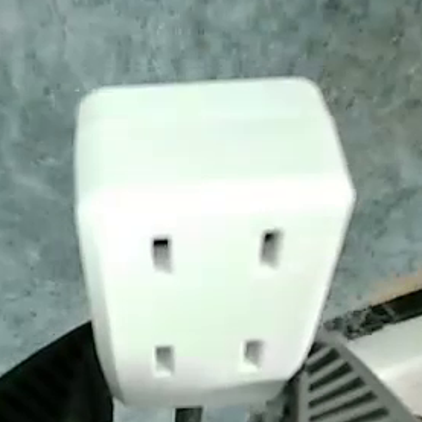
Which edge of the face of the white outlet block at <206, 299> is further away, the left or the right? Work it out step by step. Normal (right, down, forward): [0.12, 0.73, -0.68]
Result: The right edge
